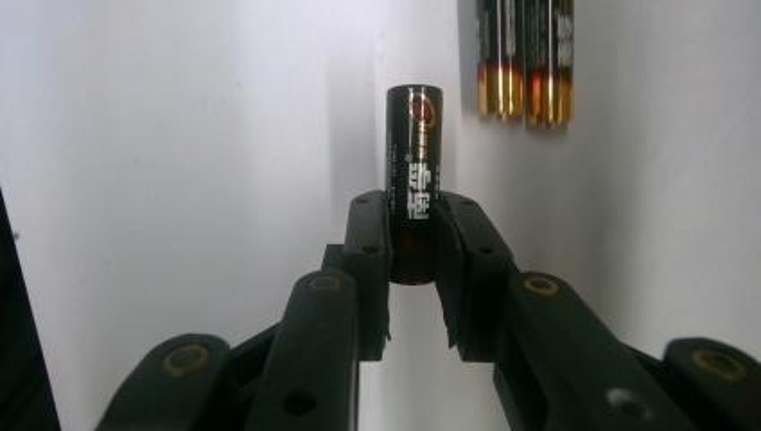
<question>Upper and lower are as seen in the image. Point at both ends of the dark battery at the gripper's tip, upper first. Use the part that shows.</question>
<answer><411, 85> and <414, 284></answer>
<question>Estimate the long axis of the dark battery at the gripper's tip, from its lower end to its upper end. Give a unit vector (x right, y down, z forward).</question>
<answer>x=-0.04, y=-0.96, z=-0.26</answer>
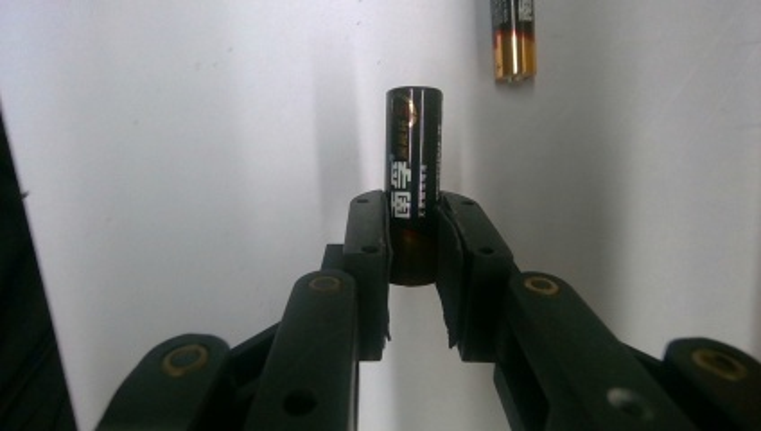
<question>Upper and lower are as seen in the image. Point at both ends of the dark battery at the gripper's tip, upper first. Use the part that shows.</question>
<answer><414, 86> and <414, 285></answer>
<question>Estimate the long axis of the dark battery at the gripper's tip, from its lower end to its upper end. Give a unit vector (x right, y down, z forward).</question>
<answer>x=-0.03, y=-0.92, z=-0.38</answer>
